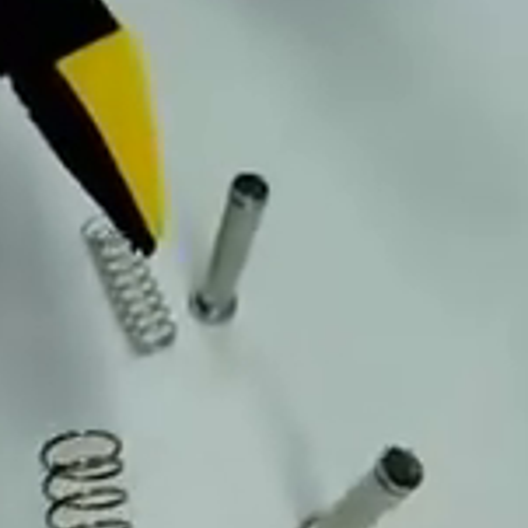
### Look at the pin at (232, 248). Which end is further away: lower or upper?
lower

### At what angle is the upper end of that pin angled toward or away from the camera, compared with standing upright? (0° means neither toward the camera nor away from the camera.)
toward by 2°

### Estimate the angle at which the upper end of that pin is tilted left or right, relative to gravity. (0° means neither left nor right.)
right by 1°

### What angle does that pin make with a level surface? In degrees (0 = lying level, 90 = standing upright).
88°

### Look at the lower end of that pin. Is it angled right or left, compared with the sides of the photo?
left

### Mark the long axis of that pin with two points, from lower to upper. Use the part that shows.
(207, 321) and (256, 173)

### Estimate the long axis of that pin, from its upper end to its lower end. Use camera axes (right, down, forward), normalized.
x=-0.24, y=0.60, z=0.77

